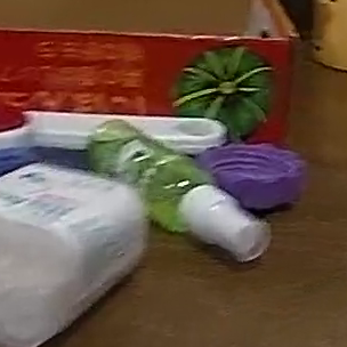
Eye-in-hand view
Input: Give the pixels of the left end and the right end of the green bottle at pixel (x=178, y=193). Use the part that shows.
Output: (x=95, y=131) and (x=261, y=254)
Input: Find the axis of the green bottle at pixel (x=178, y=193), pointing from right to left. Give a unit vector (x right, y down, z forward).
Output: x=-0.57, y=-0.41, z=0.71
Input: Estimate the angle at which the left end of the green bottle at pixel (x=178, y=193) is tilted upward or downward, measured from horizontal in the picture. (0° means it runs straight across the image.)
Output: 36 degrees up
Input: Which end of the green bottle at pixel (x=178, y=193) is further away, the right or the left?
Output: left
